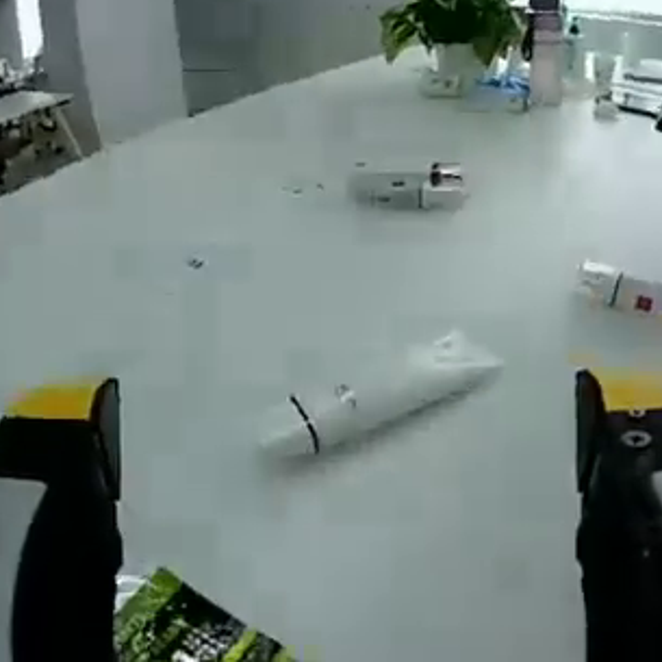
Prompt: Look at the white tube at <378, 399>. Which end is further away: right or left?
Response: the right end

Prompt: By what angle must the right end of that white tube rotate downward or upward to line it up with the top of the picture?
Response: turn it downward by 23°

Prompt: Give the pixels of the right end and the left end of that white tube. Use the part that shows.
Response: <492, 345> and <260, 442>

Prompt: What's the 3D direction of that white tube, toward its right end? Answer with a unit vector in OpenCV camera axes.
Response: [0.88, -0.29, 0.37]

